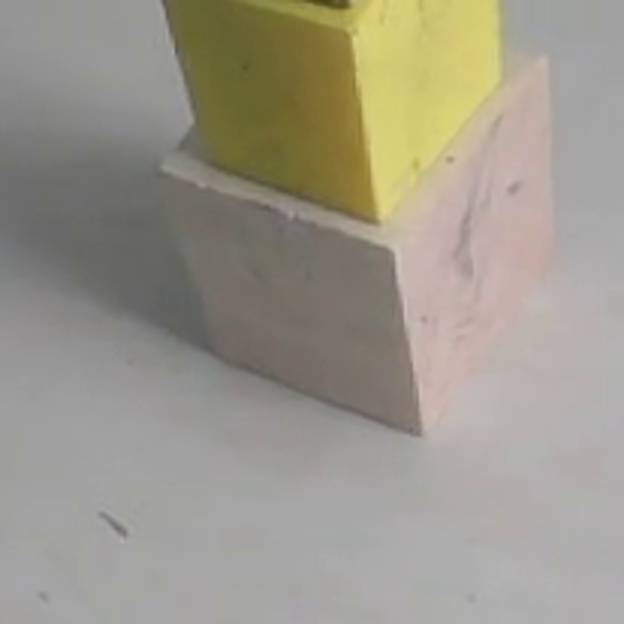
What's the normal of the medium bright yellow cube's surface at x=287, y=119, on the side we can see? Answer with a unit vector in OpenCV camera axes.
(-0.54, 0.68, -0.49)
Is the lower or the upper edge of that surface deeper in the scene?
lower
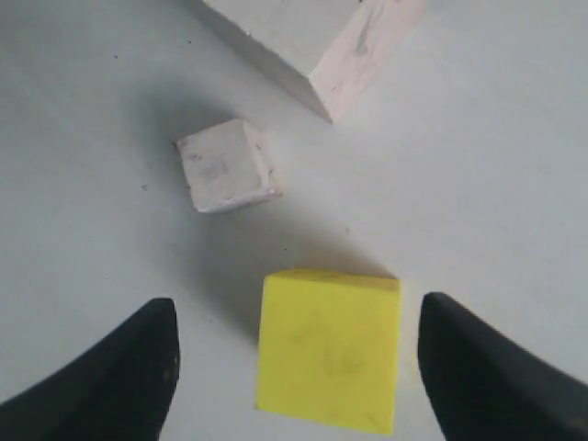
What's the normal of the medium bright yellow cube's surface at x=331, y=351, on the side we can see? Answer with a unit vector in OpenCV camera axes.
(-0.22, -0.02, -0.97)
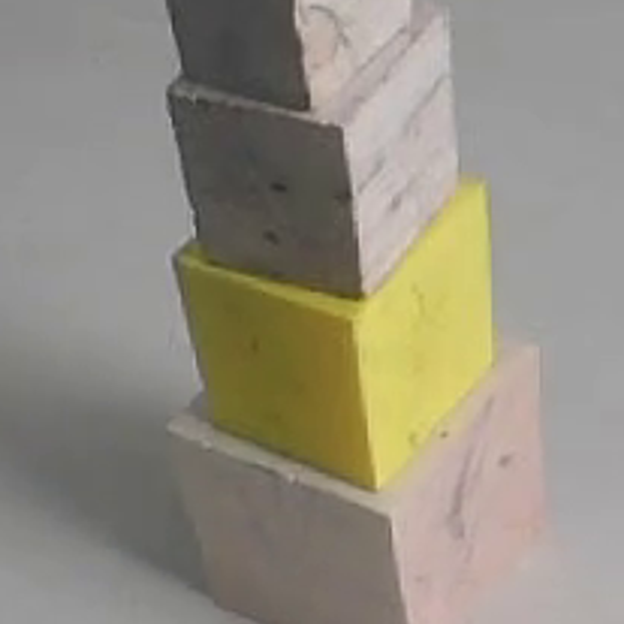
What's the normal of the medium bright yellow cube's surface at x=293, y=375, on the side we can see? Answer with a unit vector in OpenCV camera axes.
(-0.57, 0.58, -0.59)
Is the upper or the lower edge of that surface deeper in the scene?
lower
